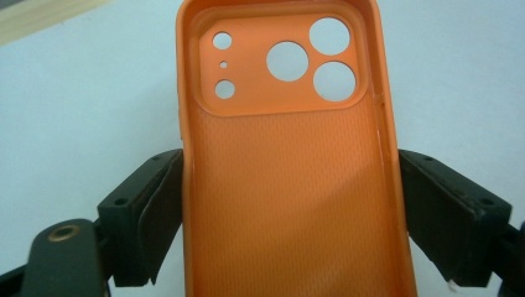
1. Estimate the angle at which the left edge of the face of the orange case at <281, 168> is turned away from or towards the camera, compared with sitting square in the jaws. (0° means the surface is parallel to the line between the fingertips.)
0 degrees
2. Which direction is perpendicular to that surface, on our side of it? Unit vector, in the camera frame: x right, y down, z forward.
(-0.01, -0.13, -0.99)
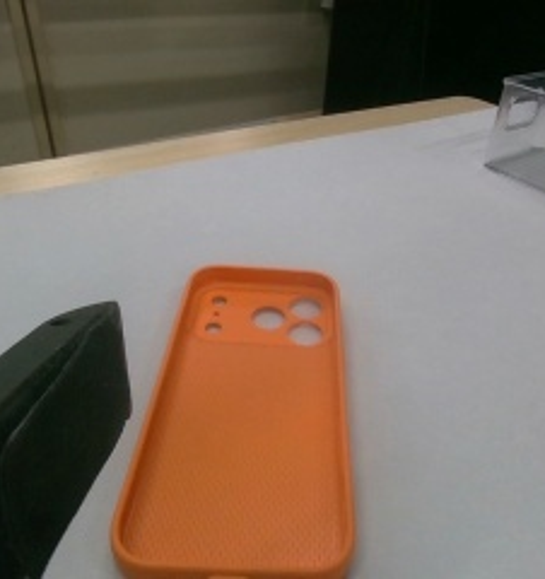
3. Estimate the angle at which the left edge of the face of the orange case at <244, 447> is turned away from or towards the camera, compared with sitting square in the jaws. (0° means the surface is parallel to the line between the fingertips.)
Towards the camera by 6 degrees
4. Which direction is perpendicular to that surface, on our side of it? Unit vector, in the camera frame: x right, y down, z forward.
(0.06, -0.80, -0.59)
